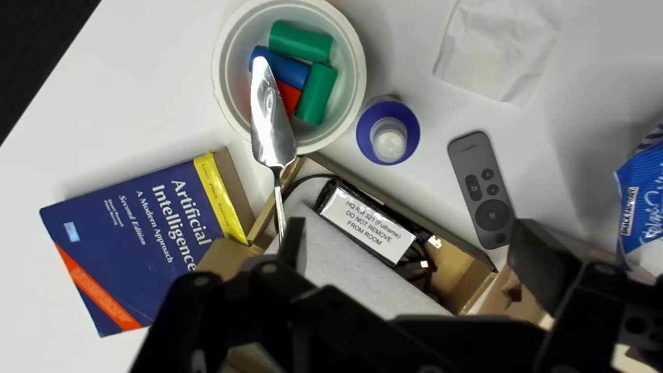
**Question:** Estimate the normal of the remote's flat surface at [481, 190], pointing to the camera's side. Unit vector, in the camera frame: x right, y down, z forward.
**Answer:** [-0.11, 0.27, -0.96]

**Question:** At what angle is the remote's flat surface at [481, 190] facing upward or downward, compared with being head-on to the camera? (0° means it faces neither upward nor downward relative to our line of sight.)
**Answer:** 17 degrees down

